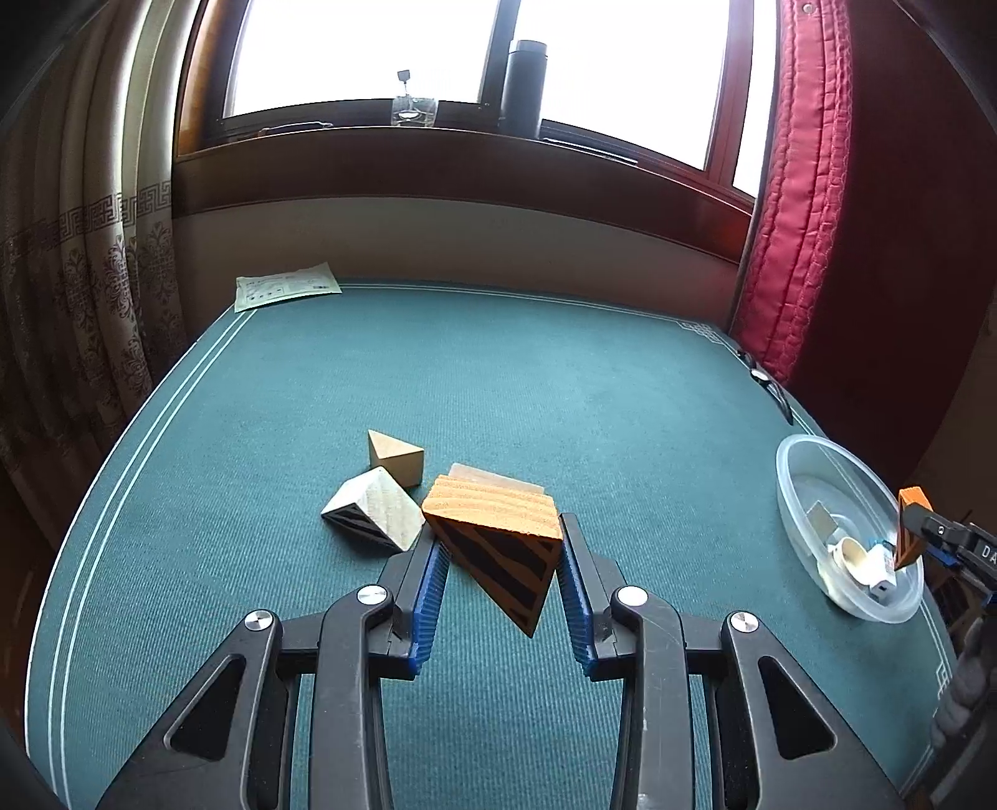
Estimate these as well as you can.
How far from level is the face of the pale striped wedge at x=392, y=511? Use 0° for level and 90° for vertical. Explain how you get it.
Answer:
Normal (right, down, forward): [0.76, -0.36, -0.54]
Up: [0.16, -0.79, -0.59]
Result: 44 deg.
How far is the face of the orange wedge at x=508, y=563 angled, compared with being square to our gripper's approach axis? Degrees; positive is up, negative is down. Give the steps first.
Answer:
Normal (right, down, forward): [-0.12, 0.31, -0.94]
Fingers: [-0.01, -0.22, 0.98]
Result: -6
